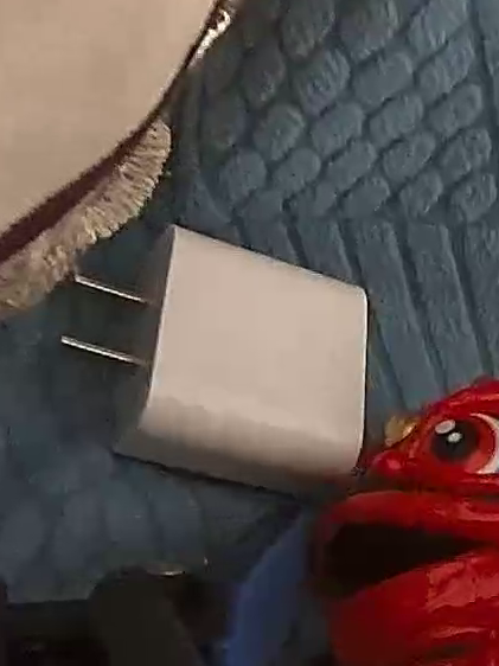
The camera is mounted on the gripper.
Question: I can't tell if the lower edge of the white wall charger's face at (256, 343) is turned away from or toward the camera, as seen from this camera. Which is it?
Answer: Toward

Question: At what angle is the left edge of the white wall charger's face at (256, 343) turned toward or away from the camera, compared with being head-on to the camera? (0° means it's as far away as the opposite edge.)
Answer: 25° toward

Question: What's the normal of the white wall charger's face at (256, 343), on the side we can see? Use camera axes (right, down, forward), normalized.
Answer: (0.40, -0.30, -0.87)

